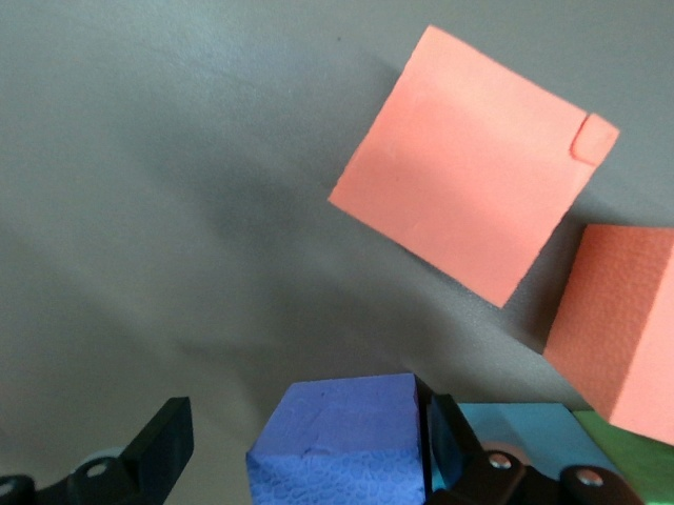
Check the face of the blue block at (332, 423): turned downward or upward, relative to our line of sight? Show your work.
Normal (right, down, forward): [-0.15, -0.98, -0.09]
Result: Up
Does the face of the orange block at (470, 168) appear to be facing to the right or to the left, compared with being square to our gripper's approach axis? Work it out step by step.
Normal (right, down, forward): [-0.20, 0.09, -0.98]
Fingers: [0.00, -0.11, 0.99]
Result: Left
